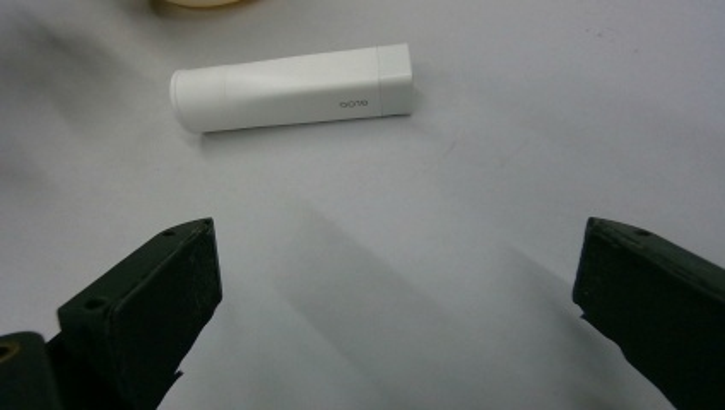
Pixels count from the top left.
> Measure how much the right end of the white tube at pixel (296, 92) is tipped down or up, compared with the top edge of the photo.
7° up
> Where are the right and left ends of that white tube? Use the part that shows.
(411, 79) and (173, 106)
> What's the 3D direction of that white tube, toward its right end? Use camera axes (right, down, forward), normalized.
x=0.99, y=-0.09, z=-0.05
